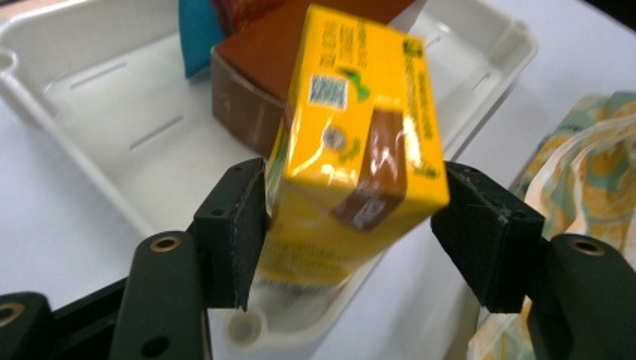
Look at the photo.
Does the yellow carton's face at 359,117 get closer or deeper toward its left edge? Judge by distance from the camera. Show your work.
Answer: Normal (right, down, forward): [0.22, -0.46, -0.86]
Result: closer
